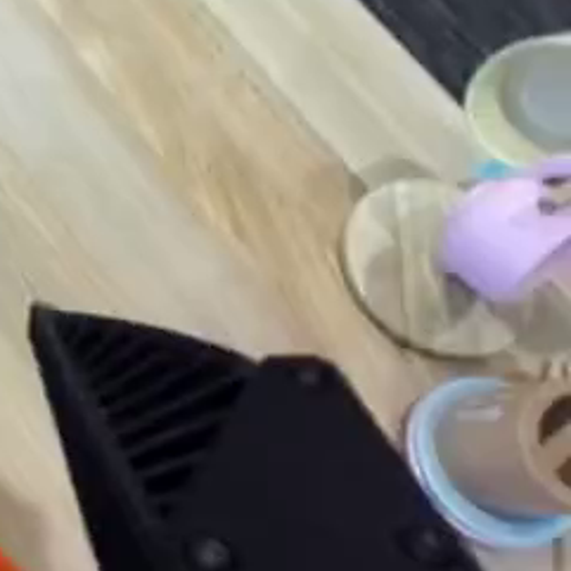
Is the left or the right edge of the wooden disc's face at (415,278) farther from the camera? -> right
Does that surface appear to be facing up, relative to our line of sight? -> yes
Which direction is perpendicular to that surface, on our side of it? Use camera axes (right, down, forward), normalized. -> [0.44, -0.32, -0.84]
